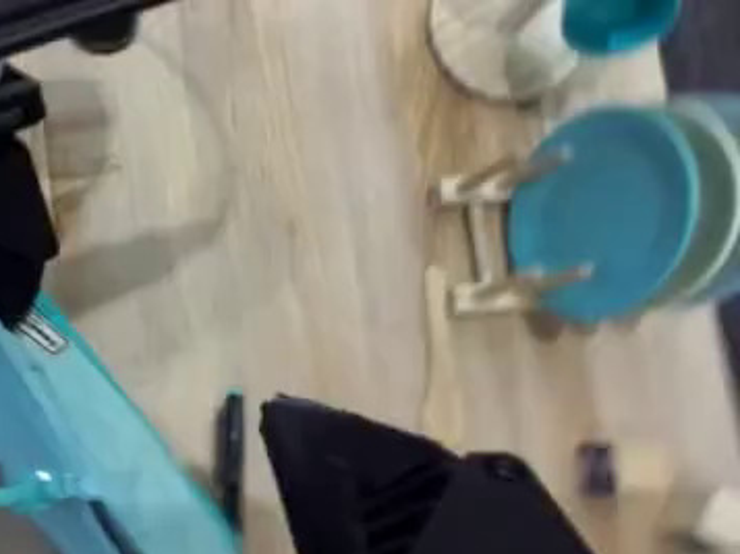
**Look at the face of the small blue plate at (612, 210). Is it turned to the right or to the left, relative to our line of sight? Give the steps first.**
Normal (right, down, forward): (-0.84, -0.02, -0.54)
Result: left

